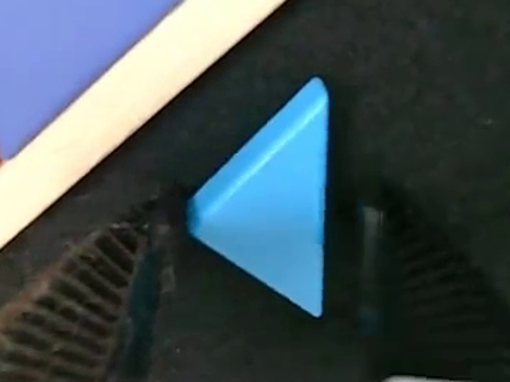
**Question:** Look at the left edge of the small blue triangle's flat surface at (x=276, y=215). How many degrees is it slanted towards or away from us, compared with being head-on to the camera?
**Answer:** 2° away

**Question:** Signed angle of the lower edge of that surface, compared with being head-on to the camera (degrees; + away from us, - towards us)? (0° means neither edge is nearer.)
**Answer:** 31

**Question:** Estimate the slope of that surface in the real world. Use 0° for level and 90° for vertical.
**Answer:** 5°

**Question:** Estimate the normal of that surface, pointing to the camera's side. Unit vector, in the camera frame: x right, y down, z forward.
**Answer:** (-0.06, 0.49, -0.87)

